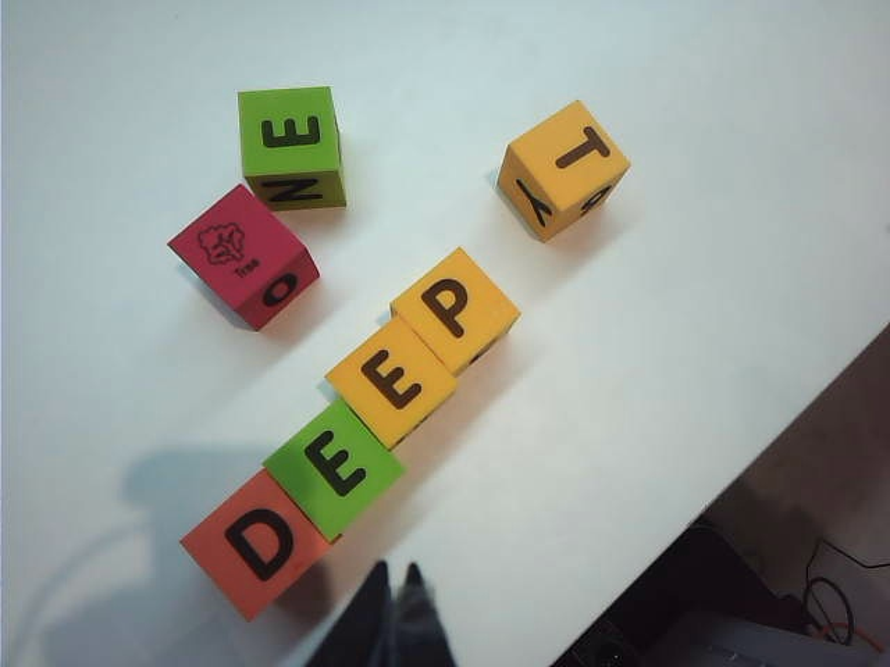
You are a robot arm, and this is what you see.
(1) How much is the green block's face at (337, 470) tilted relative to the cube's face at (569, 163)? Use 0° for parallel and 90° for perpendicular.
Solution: 1 degree
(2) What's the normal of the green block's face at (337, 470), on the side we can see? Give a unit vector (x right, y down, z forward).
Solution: (0.05, -0.22, -0.97)
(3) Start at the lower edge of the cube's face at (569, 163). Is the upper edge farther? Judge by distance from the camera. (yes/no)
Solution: yes
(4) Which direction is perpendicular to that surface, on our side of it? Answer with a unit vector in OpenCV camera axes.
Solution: (0.05, -0.20, -0.98)
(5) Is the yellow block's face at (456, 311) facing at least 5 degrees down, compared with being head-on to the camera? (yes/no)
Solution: no
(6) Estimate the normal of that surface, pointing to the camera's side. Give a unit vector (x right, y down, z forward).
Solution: (0.05, -0.22, -0.98)
